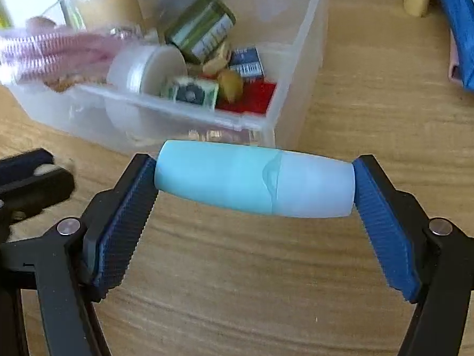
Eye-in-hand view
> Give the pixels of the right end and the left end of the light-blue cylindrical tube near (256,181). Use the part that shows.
(356,196) and (156,161)
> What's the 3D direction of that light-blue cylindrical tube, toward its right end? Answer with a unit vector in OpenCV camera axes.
(0.97, 0.18, -0.14)
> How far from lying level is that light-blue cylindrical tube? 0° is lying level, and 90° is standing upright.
6 degrees
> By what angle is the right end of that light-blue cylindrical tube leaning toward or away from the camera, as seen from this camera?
5 degrees toward the camera
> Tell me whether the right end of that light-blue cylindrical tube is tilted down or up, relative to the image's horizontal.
down
